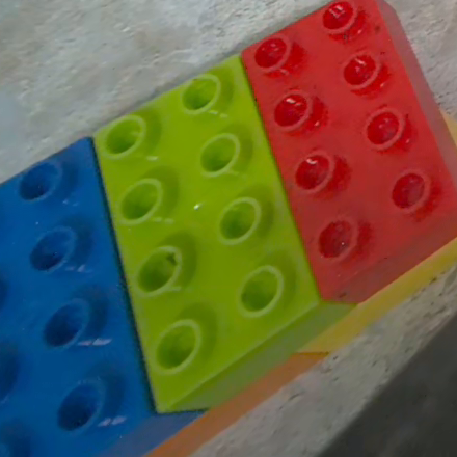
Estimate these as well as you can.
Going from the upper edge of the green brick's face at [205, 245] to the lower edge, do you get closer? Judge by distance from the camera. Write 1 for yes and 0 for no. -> 1
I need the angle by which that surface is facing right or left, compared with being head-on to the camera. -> left by 32 deg
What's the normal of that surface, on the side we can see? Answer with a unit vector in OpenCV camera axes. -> (-0.51, -0.19, -0.84)
